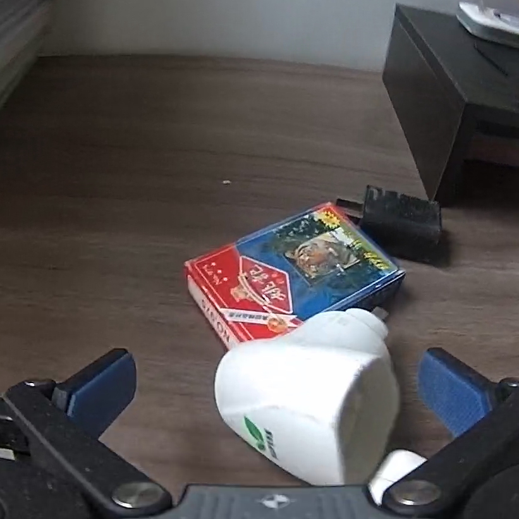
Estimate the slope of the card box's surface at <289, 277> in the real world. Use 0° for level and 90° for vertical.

1°

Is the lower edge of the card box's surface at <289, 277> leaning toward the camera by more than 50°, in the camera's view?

No

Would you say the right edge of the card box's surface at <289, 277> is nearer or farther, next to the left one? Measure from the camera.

Farther

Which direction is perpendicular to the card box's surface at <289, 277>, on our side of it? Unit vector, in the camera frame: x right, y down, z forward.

(0.07, -0.68, -0.73)

